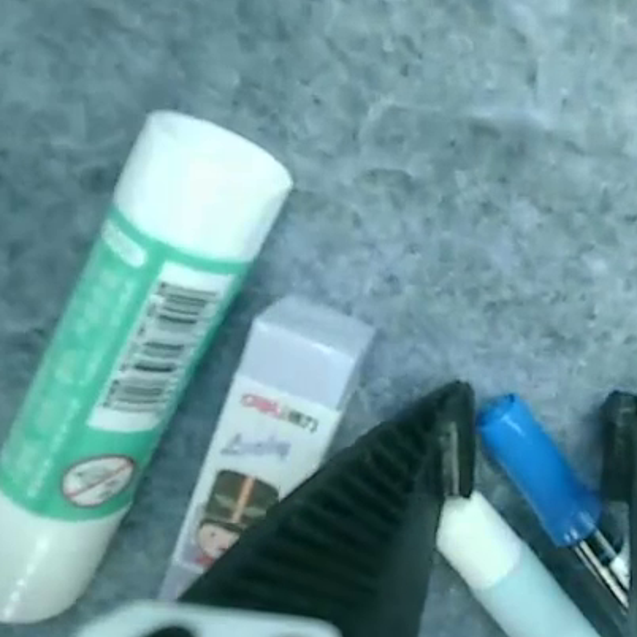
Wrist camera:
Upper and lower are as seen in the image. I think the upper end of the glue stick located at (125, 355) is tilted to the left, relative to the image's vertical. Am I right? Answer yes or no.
no
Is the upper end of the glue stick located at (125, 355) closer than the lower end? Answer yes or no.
yes
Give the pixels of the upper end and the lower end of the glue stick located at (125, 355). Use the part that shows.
(221, 127) and (18, 625)
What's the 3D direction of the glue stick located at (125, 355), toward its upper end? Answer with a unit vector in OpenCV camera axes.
x=0.38, y=-0.83, z=-0.41
